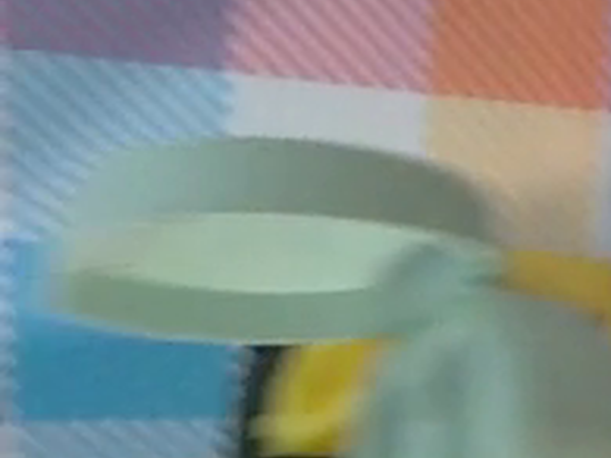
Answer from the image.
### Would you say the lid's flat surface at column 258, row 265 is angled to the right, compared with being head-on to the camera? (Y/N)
N

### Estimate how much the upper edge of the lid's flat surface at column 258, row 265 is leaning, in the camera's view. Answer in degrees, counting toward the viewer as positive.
73

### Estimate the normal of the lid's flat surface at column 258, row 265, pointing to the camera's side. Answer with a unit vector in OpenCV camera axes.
(-0.08, 0.95, -0.31)

